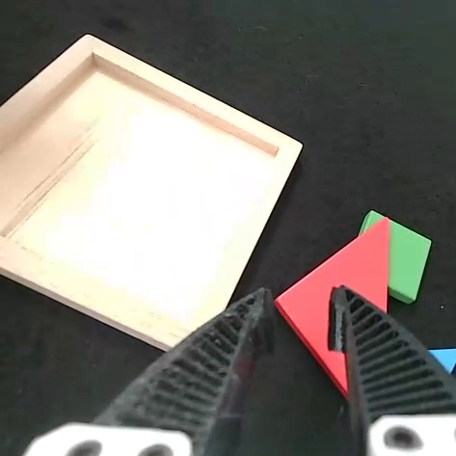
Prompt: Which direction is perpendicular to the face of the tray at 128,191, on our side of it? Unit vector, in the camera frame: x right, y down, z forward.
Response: (0.15, -0.45, -0.88)

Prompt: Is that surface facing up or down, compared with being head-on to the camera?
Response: Up.

